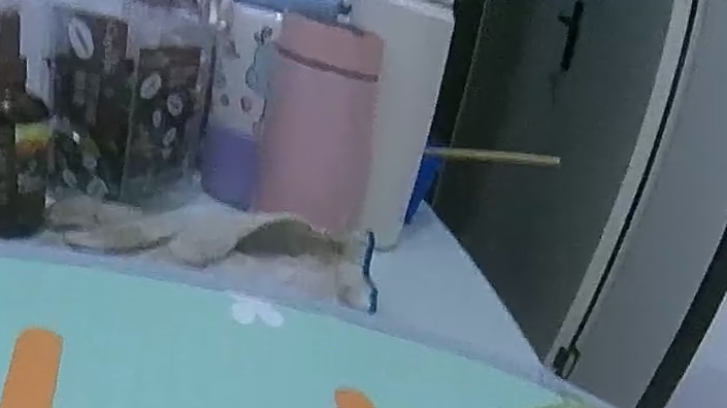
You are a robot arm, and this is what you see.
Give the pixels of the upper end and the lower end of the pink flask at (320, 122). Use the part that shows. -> (330, 21) and (305, 225)
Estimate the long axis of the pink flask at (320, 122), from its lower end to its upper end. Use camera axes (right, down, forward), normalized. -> [0.23, -0.92, -0.33]
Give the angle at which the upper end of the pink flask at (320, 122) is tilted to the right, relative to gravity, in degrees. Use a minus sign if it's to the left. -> -4
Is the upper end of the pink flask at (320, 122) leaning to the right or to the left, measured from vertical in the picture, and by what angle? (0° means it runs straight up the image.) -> 7° right.
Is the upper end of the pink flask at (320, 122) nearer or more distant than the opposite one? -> Nearer.
